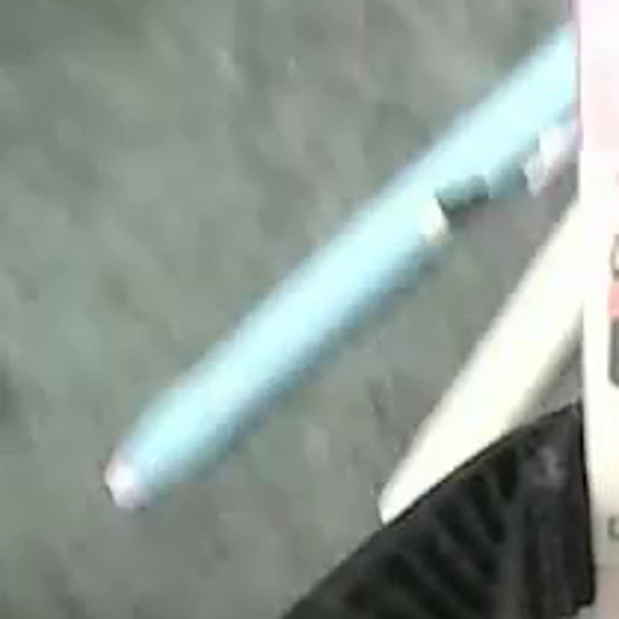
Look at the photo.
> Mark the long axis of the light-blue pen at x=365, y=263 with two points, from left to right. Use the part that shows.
x=116, y=502 and x=587, y=49
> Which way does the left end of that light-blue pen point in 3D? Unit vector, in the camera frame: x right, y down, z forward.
[-0.66, 0.68, 0.33]
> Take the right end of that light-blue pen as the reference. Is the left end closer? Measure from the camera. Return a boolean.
False
